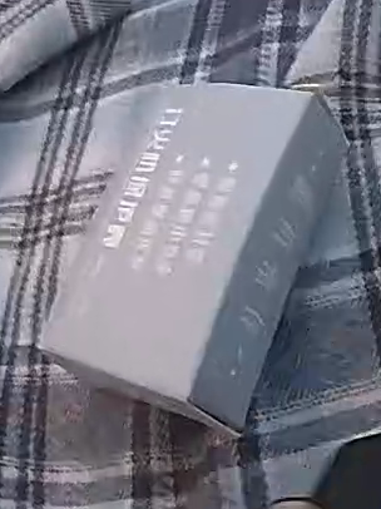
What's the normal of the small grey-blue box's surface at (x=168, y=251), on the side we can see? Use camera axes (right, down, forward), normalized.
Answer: x=-0.55, y=-0.44, z=-0.71
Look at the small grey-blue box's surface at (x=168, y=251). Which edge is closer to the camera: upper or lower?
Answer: Lower
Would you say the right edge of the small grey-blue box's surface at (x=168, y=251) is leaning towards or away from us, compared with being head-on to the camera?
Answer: Towards
